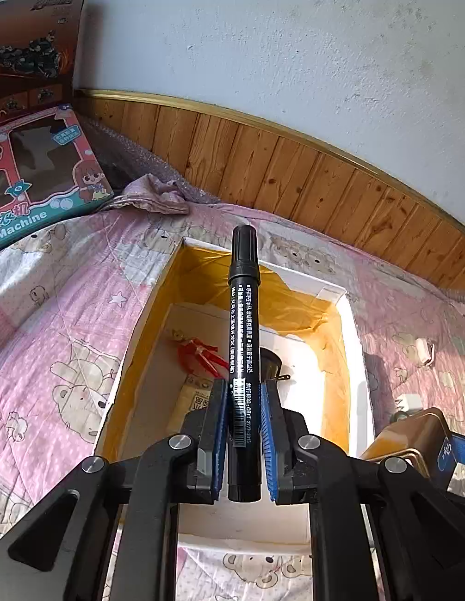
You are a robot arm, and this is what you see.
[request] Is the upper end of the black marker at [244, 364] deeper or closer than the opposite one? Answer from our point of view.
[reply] deeper
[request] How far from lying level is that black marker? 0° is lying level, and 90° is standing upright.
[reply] 18 degrees
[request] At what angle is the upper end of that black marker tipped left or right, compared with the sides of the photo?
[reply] 0 degrees
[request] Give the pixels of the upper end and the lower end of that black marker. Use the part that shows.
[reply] [244, 224] and [244, 502]
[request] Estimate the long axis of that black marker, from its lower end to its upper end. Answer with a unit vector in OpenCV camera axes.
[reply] (0.02, -0.90, 0.43)
